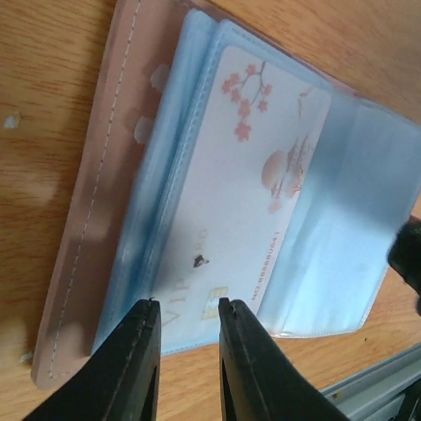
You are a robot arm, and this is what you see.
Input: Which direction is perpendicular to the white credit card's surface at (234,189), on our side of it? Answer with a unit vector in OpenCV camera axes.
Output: (0.65, 0.37, -0.66)
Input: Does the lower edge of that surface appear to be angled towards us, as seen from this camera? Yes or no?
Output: No
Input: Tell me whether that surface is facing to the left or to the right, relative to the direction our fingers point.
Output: Right
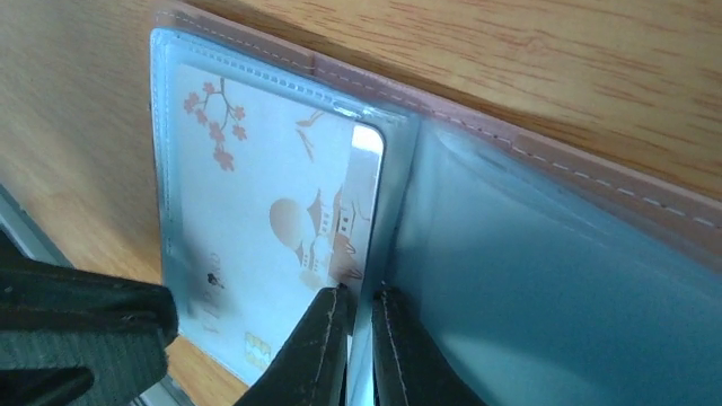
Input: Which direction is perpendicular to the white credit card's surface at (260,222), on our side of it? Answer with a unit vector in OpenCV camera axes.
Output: (-0.53, 0.36, -0.76)
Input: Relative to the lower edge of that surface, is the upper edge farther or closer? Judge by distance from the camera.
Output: Closer
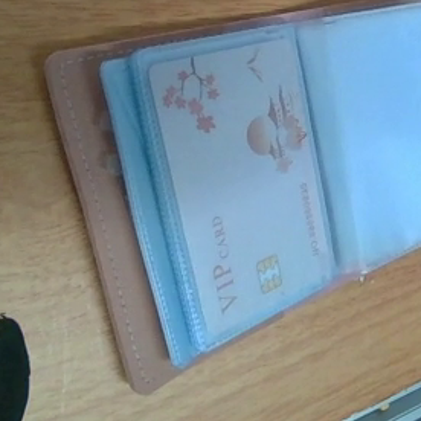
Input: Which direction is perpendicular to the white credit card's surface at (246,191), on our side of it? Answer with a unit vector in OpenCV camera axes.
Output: (0.52, 0.13, -0.85)
